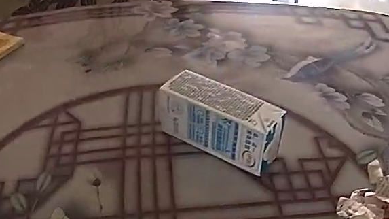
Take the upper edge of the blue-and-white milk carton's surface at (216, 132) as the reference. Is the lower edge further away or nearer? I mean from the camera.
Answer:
further away
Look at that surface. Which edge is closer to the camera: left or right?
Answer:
right
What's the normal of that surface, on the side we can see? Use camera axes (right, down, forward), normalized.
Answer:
x=-0.57, y=0.49, z=-0.66
